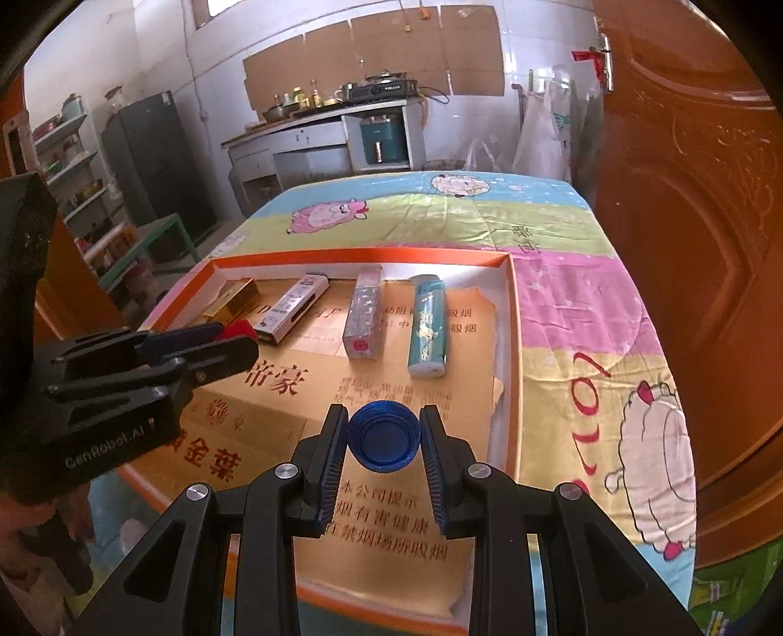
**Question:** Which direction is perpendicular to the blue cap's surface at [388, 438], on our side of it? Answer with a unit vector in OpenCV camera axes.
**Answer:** x=-0.13, y=-0.24, z=-0.96

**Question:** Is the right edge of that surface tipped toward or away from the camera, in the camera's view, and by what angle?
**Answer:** toward the camera by 8°

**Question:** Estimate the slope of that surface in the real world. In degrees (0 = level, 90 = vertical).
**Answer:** 33°

